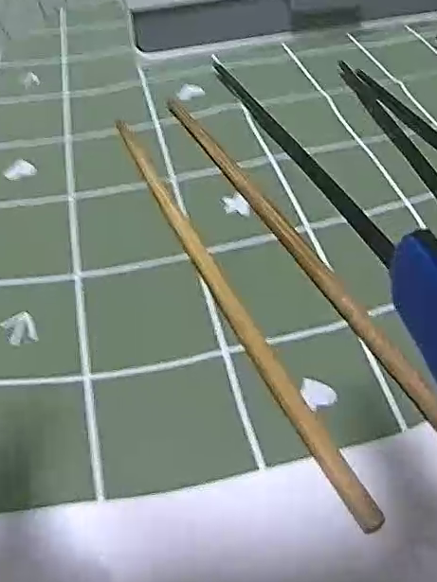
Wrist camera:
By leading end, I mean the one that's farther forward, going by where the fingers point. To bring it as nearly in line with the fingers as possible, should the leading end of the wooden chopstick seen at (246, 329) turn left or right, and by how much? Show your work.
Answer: Ends: upper (117, 122); lower (377, 529)
Axis, lower to upper (right, down, forward): x=-0.42, y=-0.69, z=0.59
Fingers: x=-0.11, y=-0.59, z=0.80
Result: Turn it 20° right.
